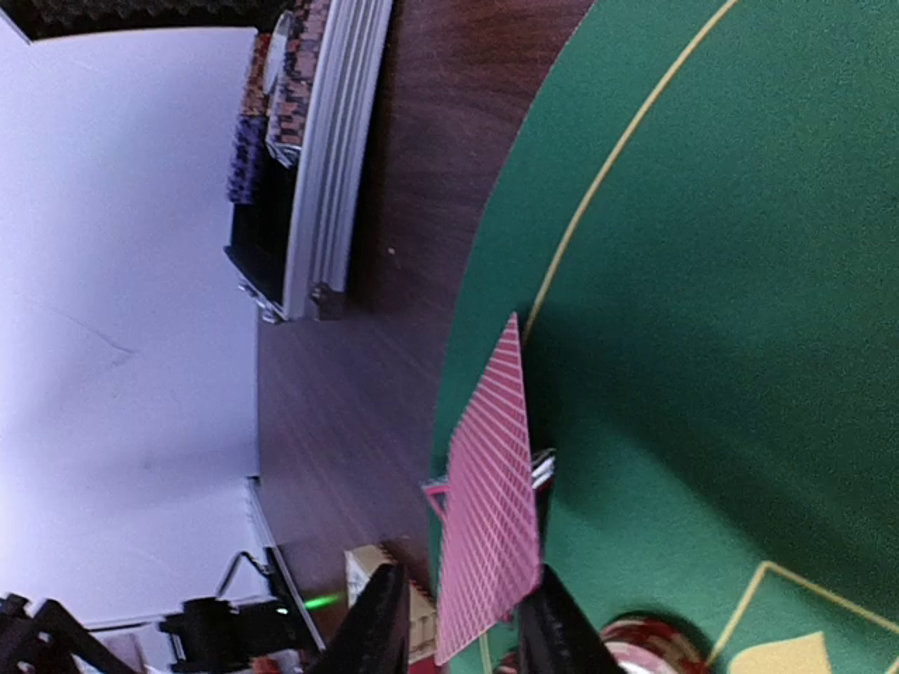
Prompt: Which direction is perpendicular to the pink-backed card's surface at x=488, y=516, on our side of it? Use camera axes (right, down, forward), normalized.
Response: x=-0.96, y=-0.25, z=-0.14

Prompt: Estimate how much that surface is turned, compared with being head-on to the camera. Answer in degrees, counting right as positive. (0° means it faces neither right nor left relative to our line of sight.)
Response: -73

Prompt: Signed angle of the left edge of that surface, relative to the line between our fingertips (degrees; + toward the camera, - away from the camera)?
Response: -71

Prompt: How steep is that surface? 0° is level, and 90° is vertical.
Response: 31°

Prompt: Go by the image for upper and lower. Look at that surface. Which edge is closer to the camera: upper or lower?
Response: The lower edge

